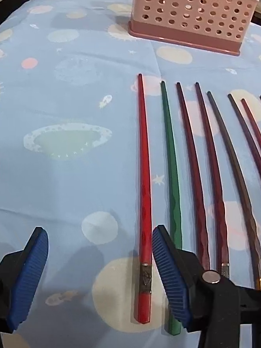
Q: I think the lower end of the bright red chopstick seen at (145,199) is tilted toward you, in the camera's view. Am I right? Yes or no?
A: yes
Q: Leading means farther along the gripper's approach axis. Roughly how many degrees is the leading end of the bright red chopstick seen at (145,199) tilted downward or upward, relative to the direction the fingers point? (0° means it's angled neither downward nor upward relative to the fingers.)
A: 42 degrees up
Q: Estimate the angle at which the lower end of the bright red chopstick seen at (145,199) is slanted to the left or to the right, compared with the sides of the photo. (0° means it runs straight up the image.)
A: 1 degree right
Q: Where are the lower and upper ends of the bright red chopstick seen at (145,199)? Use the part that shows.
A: (142,323) and (139,74)
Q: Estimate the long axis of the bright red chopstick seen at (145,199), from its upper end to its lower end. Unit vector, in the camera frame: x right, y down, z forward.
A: x=-0.01, y=0.85, z=-0.53
